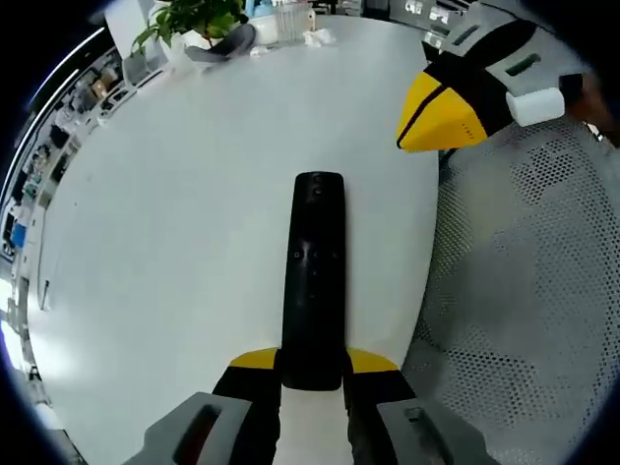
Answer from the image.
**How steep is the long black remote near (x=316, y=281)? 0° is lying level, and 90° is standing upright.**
3 degrees

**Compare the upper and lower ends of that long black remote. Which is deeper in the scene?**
the upper end

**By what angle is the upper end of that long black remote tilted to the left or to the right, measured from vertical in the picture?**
to the right by 2 degrees

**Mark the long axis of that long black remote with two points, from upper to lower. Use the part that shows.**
(x=319, y=172) and (x=313, y=390)

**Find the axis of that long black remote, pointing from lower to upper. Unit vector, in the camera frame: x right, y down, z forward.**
(0.04, -0.94, 0.34)

